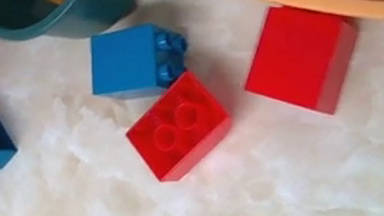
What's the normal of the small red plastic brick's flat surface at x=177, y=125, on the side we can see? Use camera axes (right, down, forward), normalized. x=-0.37, y=-0.02, z=-0.93
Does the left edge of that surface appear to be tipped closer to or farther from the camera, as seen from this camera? Farther
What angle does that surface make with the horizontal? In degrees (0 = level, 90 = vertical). 5 deg
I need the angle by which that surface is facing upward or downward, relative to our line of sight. 0 deg
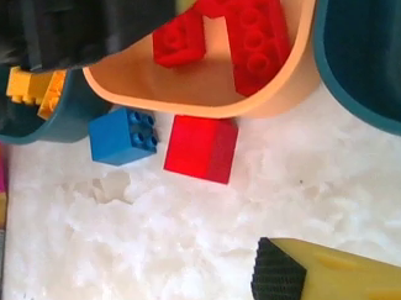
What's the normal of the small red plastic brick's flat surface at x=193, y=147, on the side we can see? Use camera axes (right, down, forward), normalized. x=-0.48, y=-0.14, z=-0.87
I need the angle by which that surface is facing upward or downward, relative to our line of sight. 9 deg up
